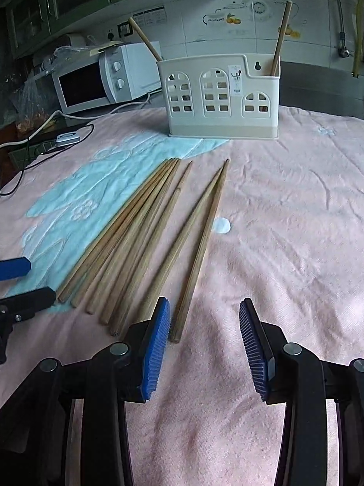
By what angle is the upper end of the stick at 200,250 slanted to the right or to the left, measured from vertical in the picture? 17° to the right
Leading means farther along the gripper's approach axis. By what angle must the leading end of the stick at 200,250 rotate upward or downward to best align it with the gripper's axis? turn it 34° downward
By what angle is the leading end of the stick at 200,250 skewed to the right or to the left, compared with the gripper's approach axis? 15° to the right
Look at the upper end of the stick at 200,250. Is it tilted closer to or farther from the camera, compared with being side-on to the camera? farther from the camera
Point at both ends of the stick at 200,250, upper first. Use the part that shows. 228,158 and 173,342
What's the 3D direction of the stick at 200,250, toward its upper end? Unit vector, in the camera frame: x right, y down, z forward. (0.27, -0.73, 0.63)
